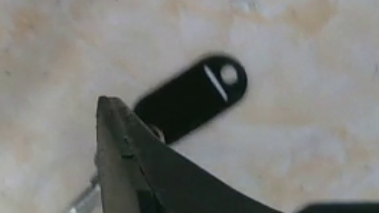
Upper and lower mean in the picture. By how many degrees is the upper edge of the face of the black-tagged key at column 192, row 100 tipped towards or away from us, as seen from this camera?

5 degrees away

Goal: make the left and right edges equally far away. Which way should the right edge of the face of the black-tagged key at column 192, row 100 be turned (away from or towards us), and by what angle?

turn it 4 degrees towards us

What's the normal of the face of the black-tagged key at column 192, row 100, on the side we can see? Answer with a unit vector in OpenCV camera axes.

x=0.07, y=-0.07, z=-1.00

